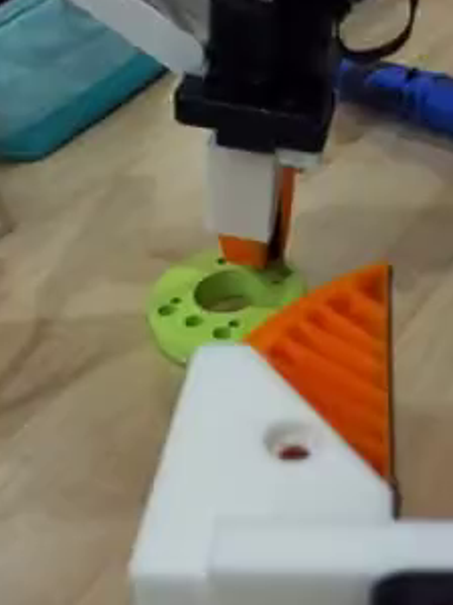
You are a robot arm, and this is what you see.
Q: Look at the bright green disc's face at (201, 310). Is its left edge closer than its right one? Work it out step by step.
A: Normal (right, down, forward): [-0.15, -0.76, -0.64]
Result: no
